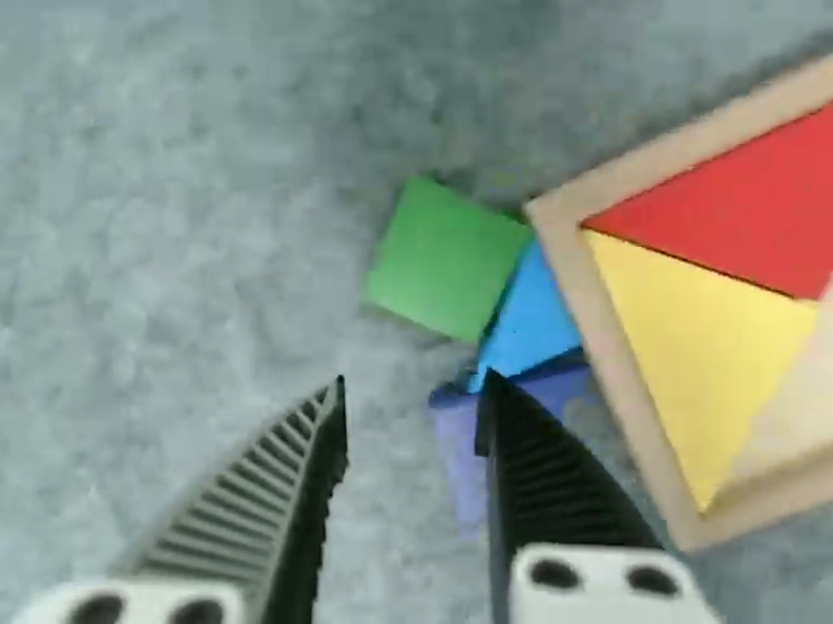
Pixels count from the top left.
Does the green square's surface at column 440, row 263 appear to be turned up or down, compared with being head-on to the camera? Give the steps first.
Normal (right, down, forward): x=0.00, y=0.29, z=-0.96
Result: Down.
